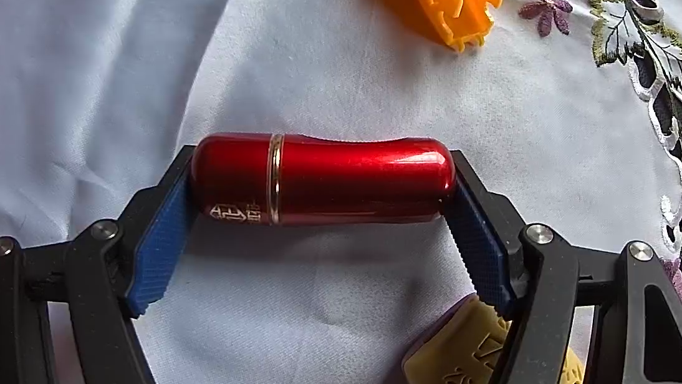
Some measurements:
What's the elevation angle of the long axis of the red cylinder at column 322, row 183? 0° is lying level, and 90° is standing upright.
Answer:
2 deg
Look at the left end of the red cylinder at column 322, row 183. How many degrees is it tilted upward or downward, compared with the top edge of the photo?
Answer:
up by 1 deg
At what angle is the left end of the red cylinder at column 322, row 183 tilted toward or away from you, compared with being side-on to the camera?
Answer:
toward by 1 deg
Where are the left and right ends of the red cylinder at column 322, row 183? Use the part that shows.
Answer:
column 190, row 175 and column 454, row 179
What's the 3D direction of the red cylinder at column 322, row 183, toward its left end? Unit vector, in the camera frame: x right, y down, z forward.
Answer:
(-1.00, -0.01, -0.07)
